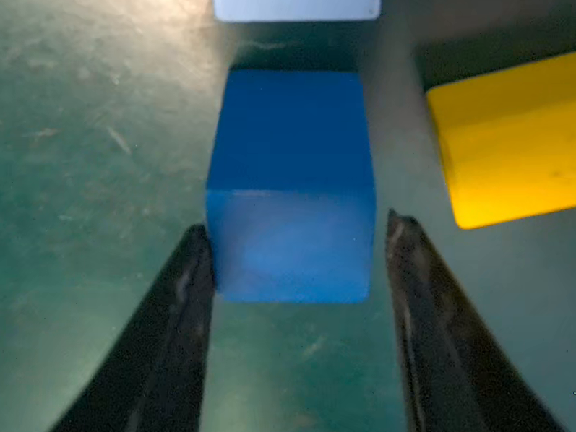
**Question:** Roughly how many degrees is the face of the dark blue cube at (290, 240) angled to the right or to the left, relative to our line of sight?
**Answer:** Left by 1°

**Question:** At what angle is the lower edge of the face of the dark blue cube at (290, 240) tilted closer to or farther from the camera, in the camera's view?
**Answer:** Farther by 46°

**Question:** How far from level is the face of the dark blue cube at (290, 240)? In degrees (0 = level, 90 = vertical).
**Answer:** 7°

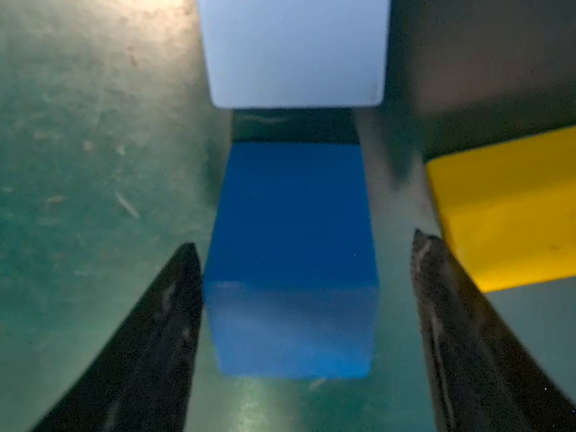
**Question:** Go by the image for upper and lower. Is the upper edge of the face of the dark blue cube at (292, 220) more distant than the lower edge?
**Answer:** Yes

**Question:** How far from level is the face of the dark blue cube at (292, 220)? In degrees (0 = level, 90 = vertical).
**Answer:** 81°

